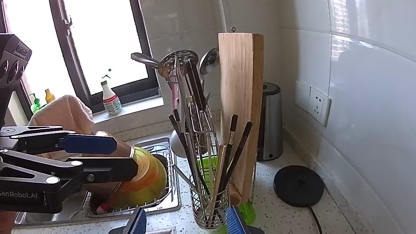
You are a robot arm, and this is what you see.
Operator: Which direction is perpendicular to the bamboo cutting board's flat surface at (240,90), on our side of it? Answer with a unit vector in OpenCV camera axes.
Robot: (-0.99, 0.09, -0.13)
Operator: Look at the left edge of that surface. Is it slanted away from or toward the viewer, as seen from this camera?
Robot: away from the viewer
